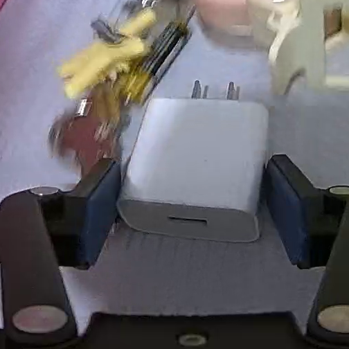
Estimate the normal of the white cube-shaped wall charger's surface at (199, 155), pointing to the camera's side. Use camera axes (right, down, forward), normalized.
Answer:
(-0.16, -0.48, -0.86)
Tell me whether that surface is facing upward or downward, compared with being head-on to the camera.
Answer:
up
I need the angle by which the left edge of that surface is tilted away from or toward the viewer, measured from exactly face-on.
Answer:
away by 8 degrees
